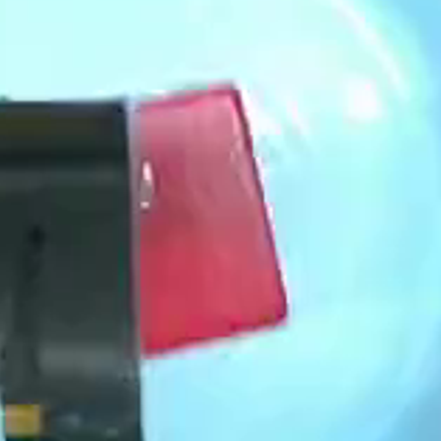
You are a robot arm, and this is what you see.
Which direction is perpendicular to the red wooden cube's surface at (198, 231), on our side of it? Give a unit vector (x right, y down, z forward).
[0.20, 0.05, -0.98]
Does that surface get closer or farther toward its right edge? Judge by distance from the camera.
Farther
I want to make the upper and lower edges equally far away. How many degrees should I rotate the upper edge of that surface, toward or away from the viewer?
Turn it away from the viewer by 4°
